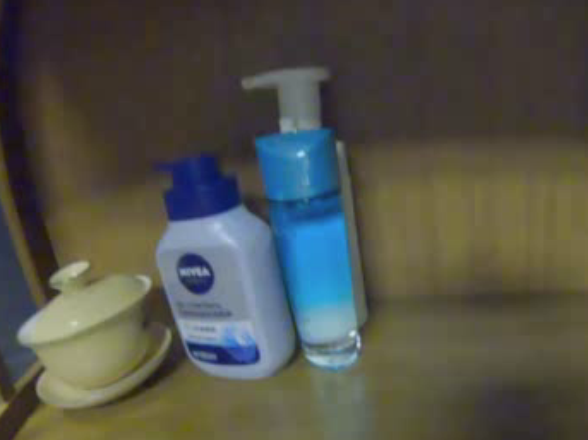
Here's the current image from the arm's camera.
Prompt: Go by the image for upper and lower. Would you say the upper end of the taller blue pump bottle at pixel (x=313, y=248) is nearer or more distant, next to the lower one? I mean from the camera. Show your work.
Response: Ends: upper (x=297, y=129); lower (x=337, y=369)
Axis, lower to upper (right, down, forward): [-0.17, -0.95, -0.28]
Result: Nearer.

